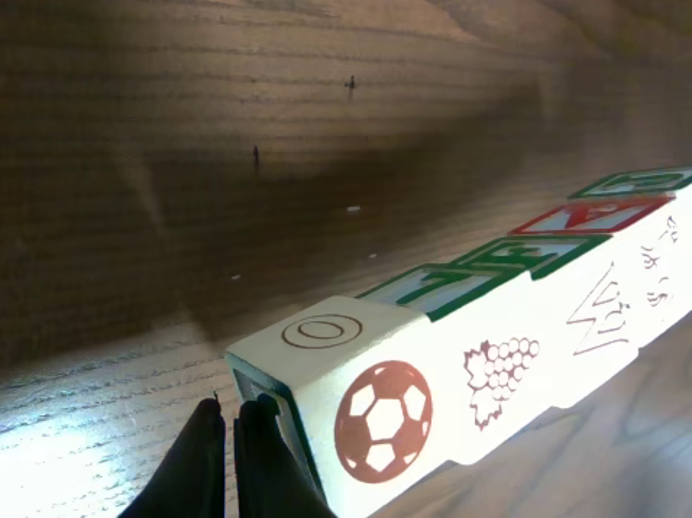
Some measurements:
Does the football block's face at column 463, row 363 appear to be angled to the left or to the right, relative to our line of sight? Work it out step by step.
Normal (right, down, forward): (0.57, 0.04, -0.82)
Result: Right.
